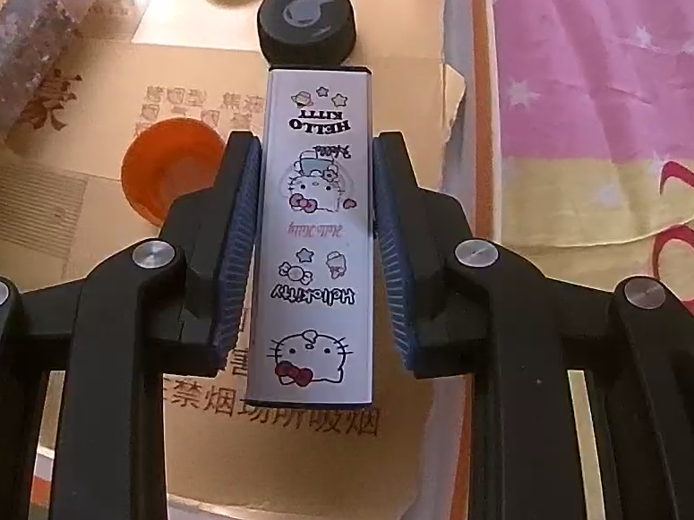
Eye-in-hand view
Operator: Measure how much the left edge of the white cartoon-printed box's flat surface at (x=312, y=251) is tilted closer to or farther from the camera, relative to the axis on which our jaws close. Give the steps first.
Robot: Normal (right, down, forward): (0.05, -0.20, -0.98)
Line between the fingertips: (1.00, -0.01, 0.05)
Result: 0°.
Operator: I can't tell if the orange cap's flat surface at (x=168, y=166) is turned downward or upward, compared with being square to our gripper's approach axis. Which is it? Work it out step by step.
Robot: Normal (right, down, forward): (-0.01, 0.08, -1.00)
Fingers: (-0.04, -0.66, 0.75)
Result: Upward.
